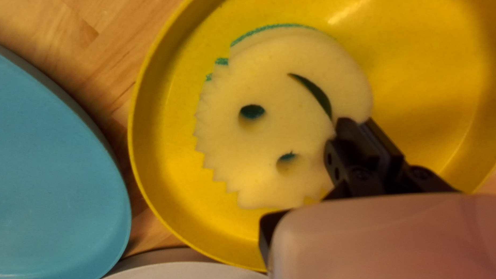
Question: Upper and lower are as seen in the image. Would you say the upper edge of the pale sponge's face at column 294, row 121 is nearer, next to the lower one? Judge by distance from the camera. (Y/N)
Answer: Y

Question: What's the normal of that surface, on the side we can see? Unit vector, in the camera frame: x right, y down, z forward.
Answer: x=0.03, y=0.45, z=-0.89

